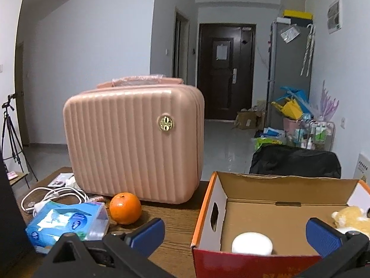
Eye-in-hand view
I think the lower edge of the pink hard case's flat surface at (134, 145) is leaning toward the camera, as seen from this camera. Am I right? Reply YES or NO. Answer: NO
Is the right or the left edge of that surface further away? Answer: Left
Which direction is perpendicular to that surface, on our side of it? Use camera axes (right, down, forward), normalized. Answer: (-0.24, 0.27, -0.93)
